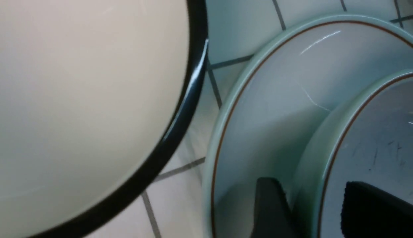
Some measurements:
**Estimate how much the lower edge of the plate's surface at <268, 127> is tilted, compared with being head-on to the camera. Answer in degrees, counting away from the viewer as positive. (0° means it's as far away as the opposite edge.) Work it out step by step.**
Normal (right, down, forward): x=0.47, y=0.03, z=-0.88
Result: 4

